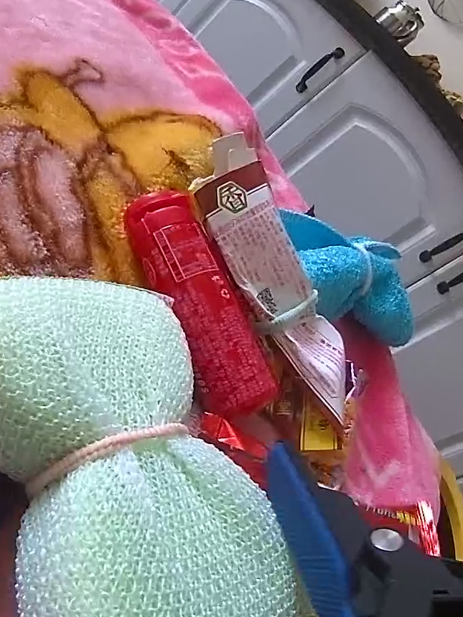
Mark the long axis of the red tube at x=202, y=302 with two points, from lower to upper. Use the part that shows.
x=256, y=411 and x=144, y=195
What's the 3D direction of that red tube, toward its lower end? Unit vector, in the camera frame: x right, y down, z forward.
[0.46, 0.87, -0.17]
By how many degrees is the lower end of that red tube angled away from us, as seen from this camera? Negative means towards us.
-13
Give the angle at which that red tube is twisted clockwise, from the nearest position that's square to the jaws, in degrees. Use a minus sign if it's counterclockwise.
-28
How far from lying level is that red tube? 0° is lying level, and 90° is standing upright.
1 degree
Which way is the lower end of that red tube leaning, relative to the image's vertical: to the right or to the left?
right
